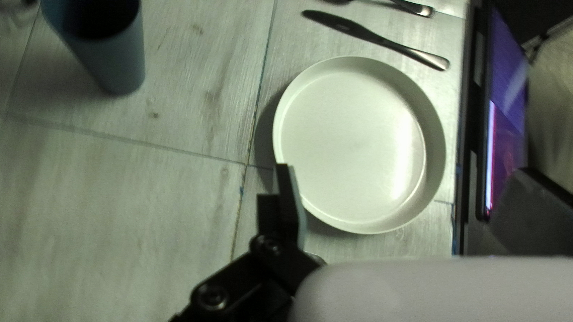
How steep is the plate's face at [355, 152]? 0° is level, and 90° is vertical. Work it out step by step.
Normal (right, down, forward): (0.25, -0.22, -0.94)
Up: (0.24, -0.22, -0.95)
Result: 1 degree
